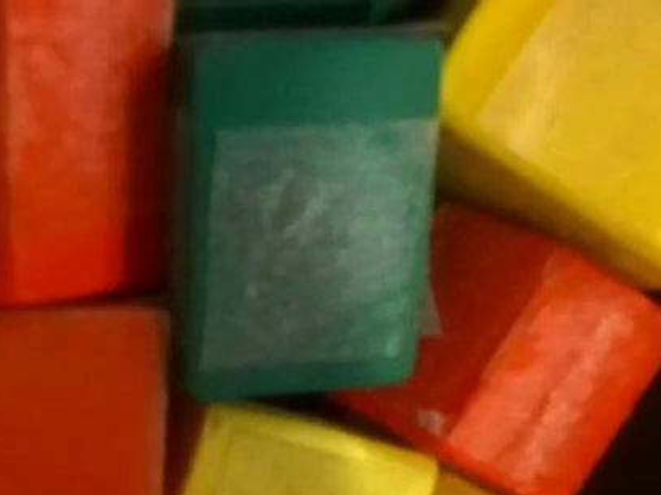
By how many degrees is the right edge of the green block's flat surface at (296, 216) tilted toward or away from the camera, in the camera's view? Away from the camera by 19°
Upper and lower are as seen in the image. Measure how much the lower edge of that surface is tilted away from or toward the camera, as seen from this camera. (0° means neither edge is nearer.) Away from the camera by 5°
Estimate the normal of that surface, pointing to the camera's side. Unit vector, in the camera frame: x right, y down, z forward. x=0.36, y=0.11, z=-0.93
